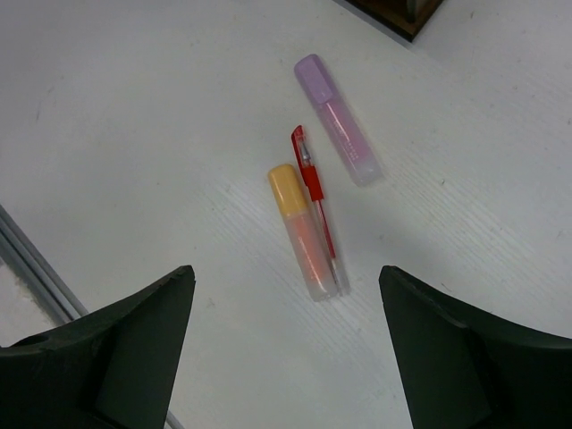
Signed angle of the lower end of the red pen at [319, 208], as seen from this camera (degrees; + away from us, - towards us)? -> -4
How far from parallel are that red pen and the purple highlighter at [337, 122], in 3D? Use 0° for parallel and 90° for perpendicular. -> 11°.
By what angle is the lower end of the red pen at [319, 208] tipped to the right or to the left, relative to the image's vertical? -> 17° right.
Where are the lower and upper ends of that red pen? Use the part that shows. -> [343, 289] and [294, 126]
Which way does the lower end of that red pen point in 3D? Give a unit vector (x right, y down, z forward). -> (0.28, 0.96, -0.07)
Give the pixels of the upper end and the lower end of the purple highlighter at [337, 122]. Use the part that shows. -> [302, 59] and [370, 182]
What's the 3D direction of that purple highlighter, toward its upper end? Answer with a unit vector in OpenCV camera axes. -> (-0.46, -0.88, 0.08)
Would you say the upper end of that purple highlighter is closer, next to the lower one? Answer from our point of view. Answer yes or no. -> No.
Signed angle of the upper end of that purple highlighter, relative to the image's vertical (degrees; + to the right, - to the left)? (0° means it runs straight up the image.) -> -29
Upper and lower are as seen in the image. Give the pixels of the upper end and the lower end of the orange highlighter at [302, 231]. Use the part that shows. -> [279, 166] and [326, 298]
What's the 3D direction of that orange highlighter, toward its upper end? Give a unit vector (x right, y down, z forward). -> (-0.34, -0.94, 0.06)
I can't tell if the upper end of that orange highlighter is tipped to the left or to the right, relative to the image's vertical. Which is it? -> Left.
